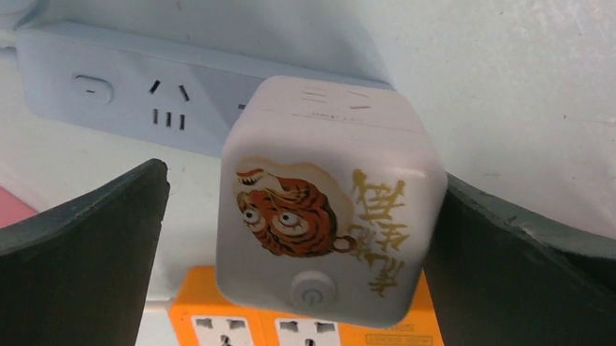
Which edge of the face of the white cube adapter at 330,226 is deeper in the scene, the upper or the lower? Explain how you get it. Normal (right, down, forward): [-0.08, 0.42, -0.90]
Result: Lower.
